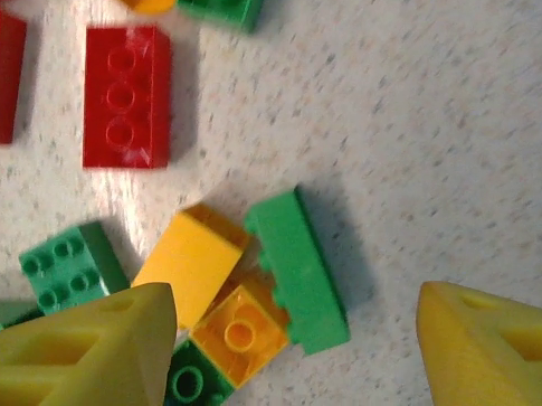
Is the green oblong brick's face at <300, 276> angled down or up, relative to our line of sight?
down
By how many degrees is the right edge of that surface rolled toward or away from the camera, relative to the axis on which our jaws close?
toward by 5°
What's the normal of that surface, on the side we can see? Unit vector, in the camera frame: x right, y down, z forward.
x=-0.13, y=0.13, z=-0.98
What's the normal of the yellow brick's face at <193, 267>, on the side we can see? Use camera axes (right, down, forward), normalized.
x=-0.11, y=0.11, z=-0.99
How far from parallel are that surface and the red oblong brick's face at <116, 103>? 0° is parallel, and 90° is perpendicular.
2°
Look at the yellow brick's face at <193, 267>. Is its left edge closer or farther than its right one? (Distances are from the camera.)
farther
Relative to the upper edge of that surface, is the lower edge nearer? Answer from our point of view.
no
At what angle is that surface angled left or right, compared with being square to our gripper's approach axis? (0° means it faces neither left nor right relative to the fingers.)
left by 4°
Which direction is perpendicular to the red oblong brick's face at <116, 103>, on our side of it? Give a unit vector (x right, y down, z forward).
x=-0.07, y=0.10, z=-0.99
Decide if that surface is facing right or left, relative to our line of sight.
left
